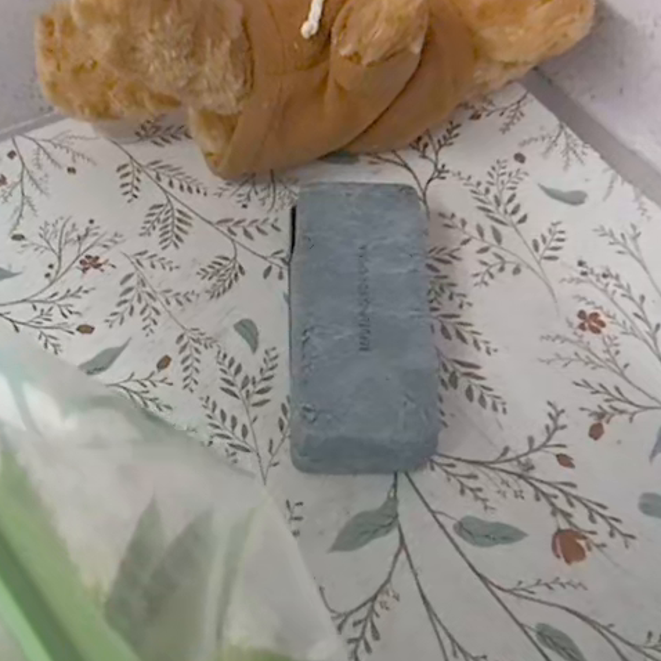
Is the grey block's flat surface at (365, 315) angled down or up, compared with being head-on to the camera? up
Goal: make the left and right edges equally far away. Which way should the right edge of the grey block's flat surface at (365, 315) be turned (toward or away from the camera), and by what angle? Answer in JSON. {"turn": "toward", "degrees": 7}
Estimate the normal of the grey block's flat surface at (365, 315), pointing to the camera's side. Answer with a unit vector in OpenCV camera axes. x=0.07, y=-0.65, z=-0.75
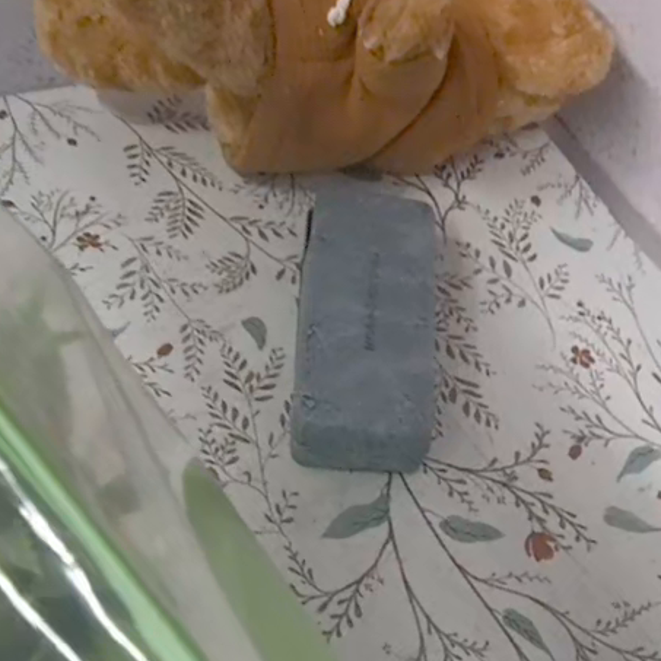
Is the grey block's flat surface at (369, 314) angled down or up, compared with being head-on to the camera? up
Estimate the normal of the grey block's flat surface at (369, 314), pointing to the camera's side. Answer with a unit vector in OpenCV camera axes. x=0.09, y=-0.72, z=-0.68
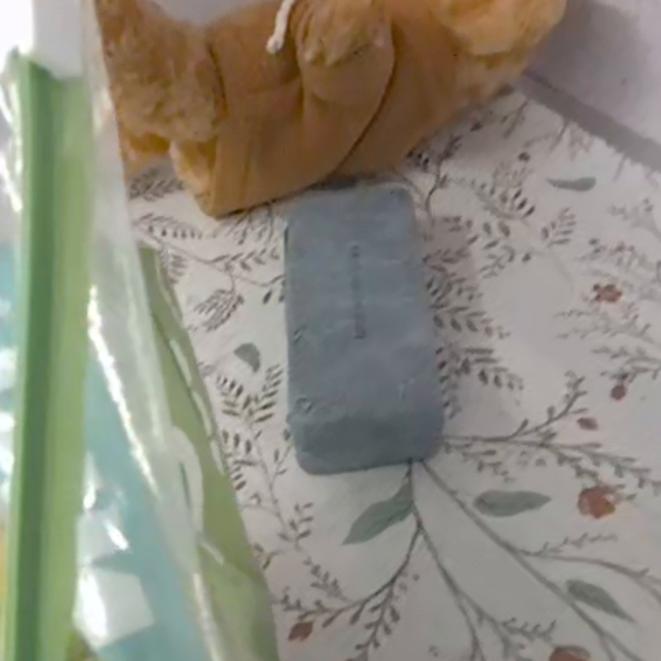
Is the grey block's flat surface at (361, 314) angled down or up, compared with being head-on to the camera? up
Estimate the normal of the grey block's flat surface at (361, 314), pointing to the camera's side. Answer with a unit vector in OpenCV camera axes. x=-0.11, y=-0.77, z=-0.63
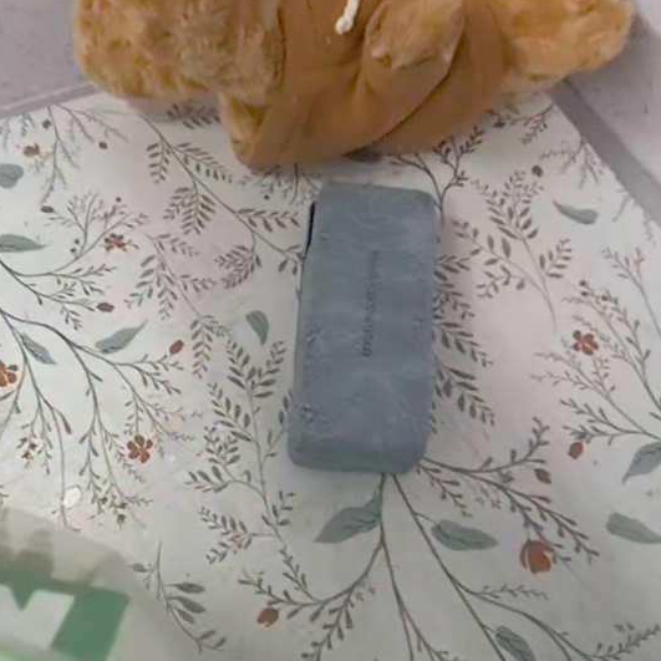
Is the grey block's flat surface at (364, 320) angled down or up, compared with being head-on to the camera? up
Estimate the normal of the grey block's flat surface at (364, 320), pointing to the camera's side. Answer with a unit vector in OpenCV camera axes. x=0.10, y=-0.61, z=-0.78
